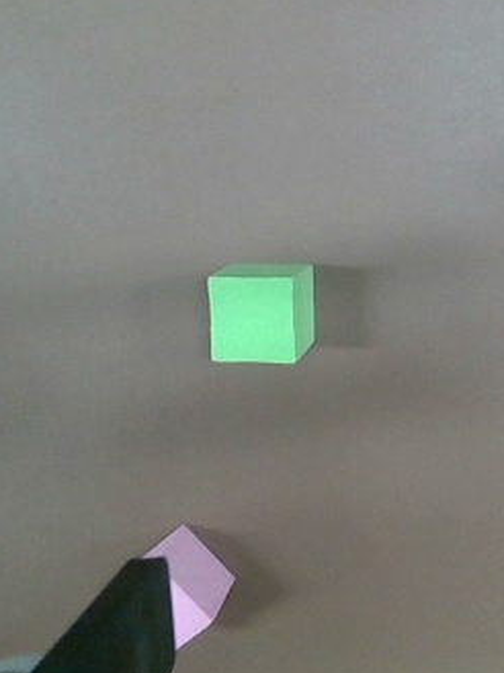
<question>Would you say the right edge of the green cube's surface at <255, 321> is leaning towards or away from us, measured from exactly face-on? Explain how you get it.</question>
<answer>Normal (right, down, forward): [-0.32, 0.22, -0.92]
Result: Towards.</answer>
